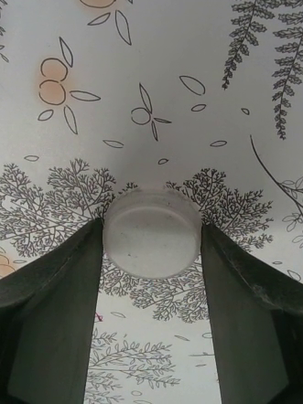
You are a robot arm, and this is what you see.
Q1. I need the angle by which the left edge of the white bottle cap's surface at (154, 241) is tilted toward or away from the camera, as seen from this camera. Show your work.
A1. Normal (right, down, forward): (-0.04, 0.49, -0.87)
Result: away from the camera by 2 deg

